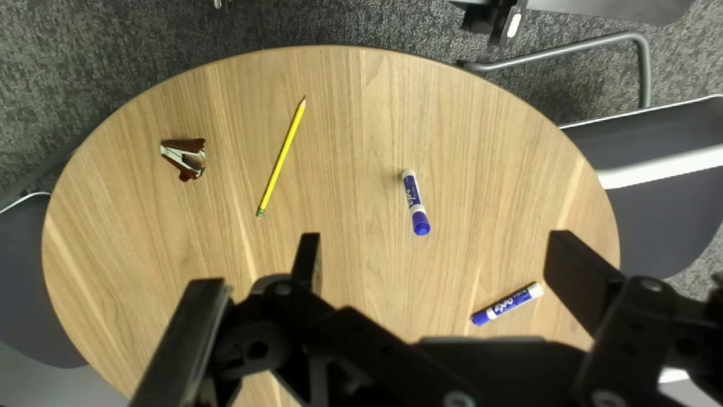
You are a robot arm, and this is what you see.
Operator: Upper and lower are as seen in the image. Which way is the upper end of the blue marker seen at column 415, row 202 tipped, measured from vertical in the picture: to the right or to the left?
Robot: left
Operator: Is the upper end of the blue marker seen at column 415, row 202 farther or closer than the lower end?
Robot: farther
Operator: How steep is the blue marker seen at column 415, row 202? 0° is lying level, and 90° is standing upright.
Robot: 83 deg
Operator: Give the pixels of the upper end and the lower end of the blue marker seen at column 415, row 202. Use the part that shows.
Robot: column 407, row 170 and column 423, row 236
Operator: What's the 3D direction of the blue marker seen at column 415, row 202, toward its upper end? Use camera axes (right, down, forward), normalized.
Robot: (-0.06, -0.63, 0.77)
